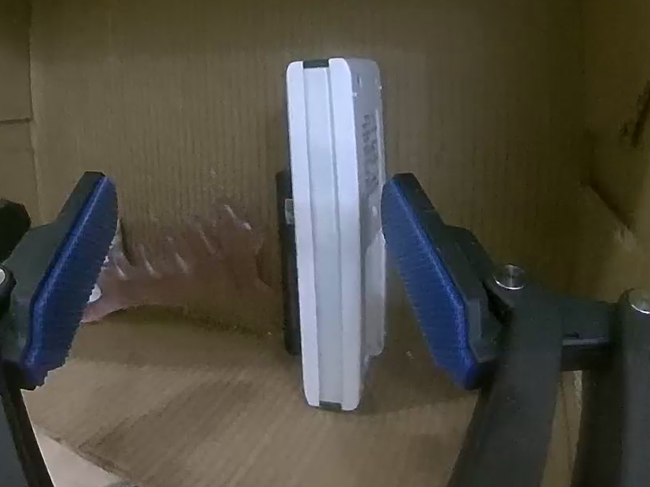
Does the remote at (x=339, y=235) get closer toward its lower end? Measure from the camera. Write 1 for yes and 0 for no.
0

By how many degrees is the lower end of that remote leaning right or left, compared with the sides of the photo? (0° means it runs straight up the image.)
1° right

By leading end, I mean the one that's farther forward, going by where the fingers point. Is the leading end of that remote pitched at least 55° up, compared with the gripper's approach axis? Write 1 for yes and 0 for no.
1

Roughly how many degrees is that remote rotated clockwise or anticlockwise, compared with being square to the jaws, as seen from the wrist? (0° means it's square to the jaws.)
4° anticlockwise

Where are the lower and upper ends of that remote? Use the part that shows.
(x=339, y=410) and (x=332, y=57)

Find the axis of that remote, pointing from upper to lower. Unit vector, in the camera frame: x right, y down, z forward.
[0.03, 0.94, 0.33]

